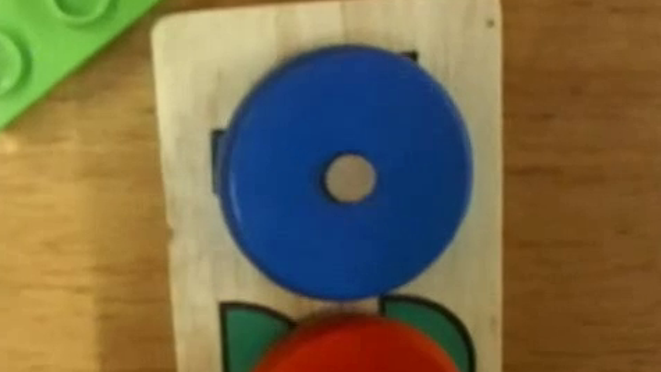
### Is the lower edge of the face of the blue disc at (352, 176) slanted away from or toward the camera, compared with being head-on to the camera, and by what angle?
3° away from the camera

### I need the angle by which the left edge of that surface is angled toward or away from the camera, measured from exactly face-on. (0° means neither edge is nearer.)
8° toward the camera

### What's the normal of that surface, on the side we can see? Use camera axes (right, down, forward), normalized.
x=0.12, y=0.05, z=-0.99

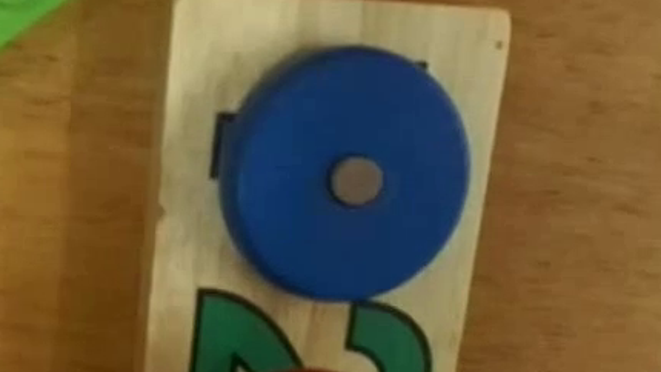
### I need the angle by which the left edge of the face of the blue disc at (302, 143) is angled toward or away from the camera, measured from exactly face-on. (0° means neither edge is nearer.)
15° toward the camera

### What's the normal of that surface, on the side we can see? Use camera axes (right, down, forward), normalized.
x=0.27, y=0.15, z=-0.95

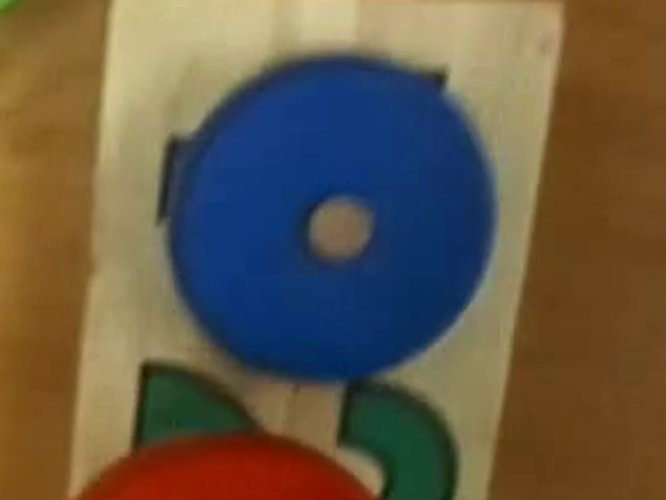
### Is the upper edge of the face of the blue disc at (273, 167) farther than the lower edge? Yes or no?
no

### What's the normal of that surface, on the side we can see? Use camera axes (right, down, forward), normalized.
x=0.19, y=0.20, z=-0.96

